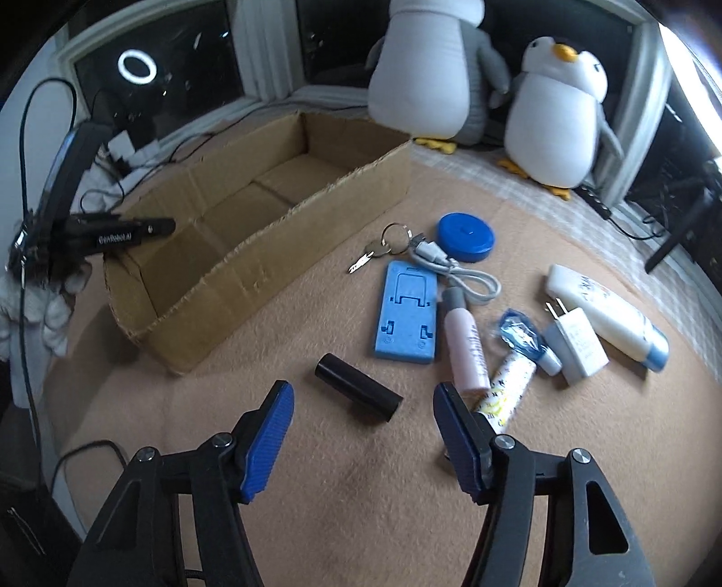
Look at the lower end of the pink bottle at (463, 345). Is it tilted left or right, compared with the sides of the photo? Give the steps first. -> Ends: lower (475, 403); upper (449, 287)
Result: Right
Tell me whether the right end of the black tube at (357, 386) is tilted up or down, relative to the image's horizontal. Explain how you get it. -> Ends: right (396, 411); left (318, 360)
Result: Down
